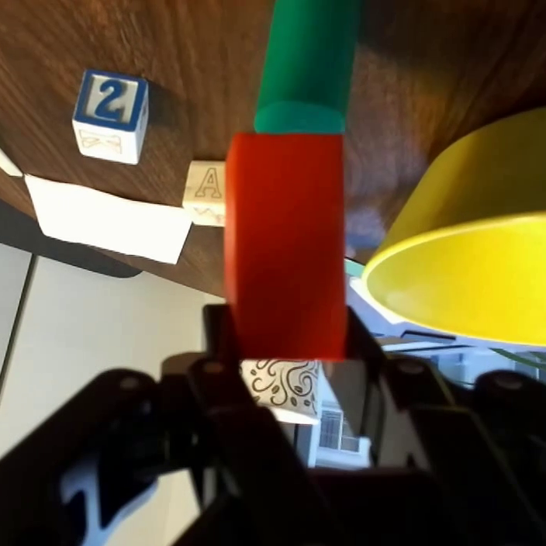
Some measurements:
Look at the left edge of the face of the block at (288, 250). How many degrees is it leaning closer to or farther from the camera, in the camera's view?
closer to the camera by 8°
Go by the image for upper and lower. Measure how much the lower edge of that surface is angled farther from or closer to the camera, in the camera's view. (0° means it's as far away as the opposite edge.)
closer to the camera by 7°
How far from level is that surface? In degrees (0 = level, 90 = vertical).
77°
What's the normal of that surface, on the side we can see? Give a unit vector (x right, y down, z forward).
[0.11, -0.09, -0.99]
